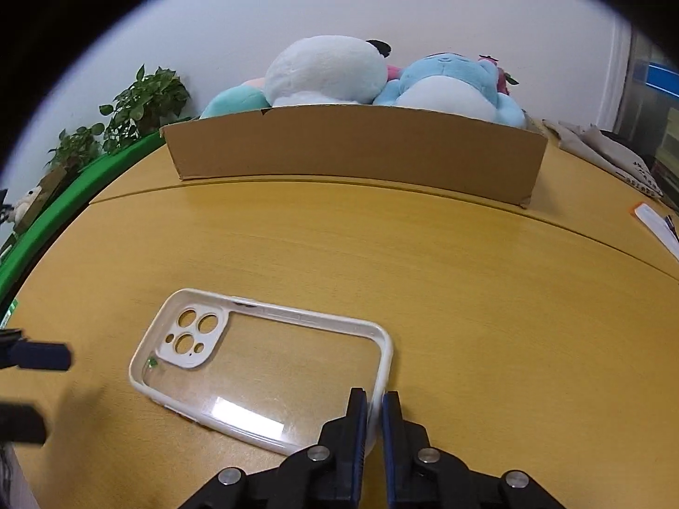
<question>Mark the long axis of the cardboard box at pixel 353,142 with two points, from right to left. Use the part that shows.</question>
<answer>541,176 and 164,161</answer>
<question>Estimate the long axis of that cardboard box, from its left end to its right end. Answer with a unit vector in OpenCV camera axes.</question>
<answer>x=0.95, y=0.13, z=-0.28</answer>
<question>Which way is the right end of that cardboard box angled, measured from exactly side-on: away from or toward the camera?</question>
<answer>toward the camera</answer>
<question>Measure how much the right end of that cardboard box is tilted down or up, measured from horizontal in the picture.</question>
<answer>2 degrees down</answer>
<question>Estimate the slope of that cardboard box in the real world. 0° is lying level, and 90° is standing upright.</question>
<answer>0 degrees</answer>
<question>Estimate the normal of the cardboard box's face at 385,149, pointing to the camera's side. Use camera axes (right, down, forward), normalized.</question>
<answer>x=-0.29, y=0.67, z=-0.68</answer>
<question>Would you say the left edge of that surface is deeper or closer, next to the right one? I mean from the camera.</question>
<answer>deeper</answer>
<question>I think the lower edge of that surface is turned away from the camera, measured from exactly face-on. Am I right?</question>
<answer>yes</answer>
